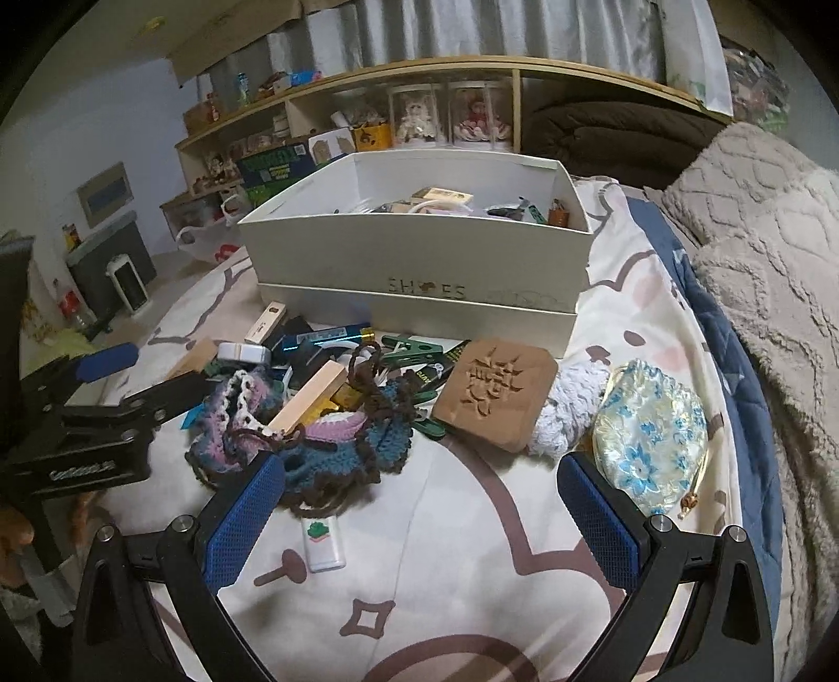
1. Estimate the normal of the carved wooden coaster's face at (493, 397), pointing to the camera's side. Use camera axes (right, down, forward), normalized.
(-0.66, -0.51, -0.55)
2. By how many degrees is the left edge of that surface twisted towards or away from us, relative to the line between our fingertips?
41 degrees away
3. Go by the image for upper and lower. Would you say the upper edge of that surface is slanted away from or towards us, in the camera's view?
away
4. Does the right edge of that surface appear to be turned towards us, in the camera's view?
yes
